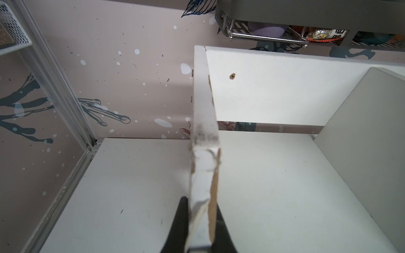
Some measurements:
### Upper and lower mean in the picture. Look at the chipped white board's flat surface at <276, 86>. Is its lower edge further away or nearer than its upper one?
Further away.

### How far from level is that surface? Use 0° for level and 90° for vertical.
90 deg.

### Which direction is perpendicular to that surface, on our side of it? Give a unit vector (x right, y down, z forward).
[0.06, 0.67, -0.74]

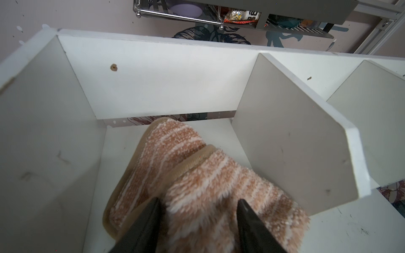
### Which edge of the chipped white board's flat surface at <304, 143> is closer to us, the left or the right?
Right.

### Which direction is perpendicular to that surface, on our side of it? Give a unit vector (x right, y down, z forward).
[-0.95, 0.10, -0.28]

